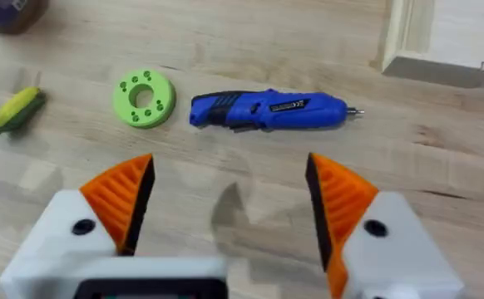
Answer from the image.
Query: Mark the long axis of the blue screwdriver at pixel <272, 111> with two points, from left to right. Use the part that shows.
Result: <190, 109> and <363, 113>
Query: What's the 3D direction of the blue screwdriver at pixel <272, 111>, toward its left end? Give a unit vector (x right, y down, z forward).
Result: x=-0.99, y=-0.04, z=0.11
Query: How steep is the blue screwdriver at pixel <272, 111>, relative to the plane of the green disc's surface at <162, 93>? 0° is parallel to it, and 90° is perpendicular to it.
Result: 2 degrees
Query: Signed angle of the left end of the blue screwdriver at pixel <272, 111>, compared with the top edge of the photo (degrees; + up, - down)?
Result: 1
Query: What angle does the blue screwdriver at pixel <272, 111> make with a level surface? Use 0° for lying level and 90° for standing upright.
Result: 2 degrees
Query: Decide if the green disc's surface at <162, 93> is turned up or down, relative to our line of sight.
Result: up
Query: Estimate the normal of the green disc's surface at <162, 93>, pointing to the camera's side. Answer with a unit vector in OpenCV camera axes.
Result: x=-0.06, y=-0.20, z=-0.98
